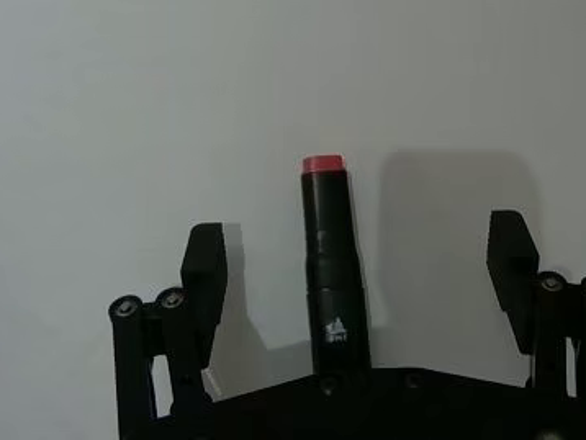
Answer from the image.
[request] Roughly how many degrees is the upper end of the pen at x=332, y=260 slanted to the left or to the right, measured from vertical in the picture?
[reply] Left by 5 deg.
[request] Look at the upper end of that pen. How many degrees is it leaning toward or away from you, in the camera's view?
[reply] Away by 7 deg.
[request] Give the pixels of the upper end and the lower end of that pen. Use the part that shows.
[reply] x=324, y=155 and x=341, y=375
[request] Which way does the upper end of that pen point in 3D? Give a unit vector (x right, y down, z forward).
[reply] (-0.07, -0.98, 0.18)
